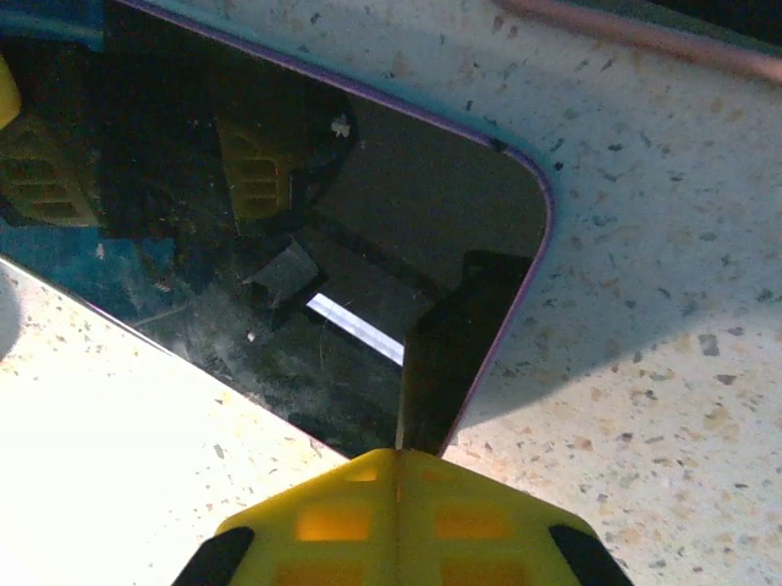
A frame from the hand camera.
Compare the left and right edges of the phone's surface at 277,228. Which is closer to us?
right

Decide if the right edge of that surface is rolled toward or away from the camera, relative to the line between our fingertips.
toward

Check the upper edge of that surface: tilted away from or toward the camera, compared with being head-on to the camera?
toward

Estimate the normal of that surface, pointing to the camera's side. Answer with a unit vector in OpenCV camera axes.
[-0.27, 0.30, -0.91]

